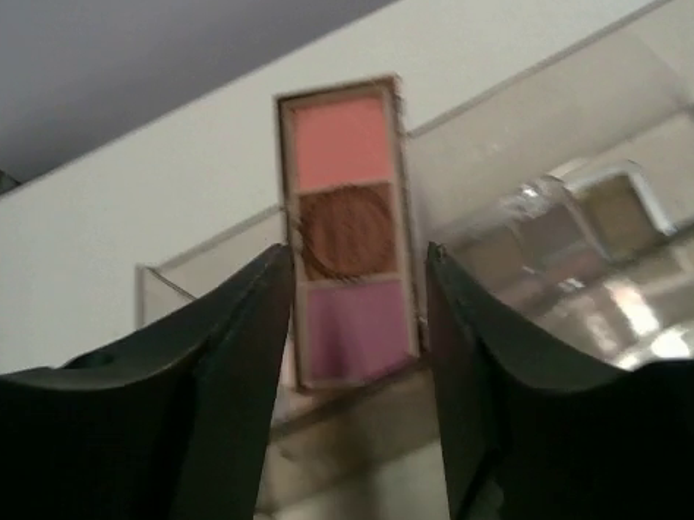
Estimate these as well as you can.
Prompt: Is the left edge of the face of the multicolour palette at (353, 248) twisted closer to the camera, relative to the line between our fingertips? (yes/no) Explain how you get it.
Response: Normal (right, down, forward): x=-0.32, y=-0.09, z=-0.94
Line between the fingertips: x=1.00, y=0.01, z=-0.06
Result: No.

